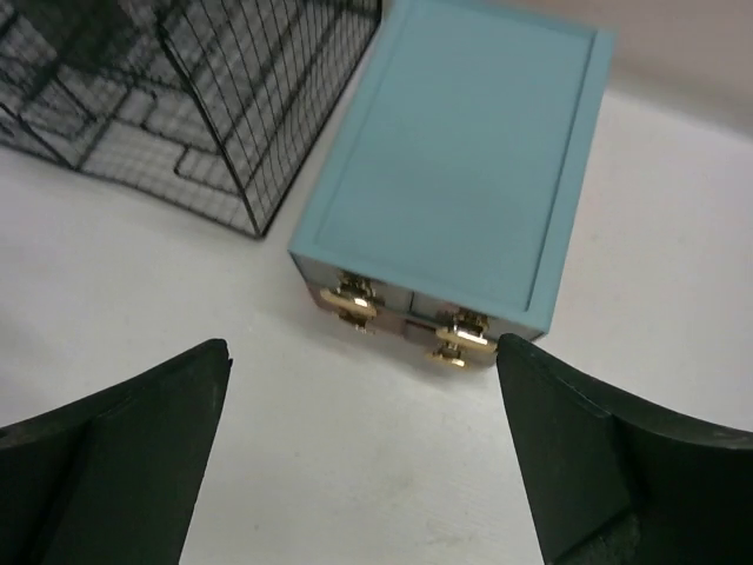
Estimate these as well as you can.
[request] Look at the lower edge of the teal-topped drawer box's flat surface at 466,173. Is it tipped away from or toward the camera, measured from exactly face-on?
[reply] toward
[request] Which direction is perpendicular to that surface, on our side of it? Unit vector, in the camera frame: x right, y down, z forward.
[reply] [-0.02, -0.30, -0.95]
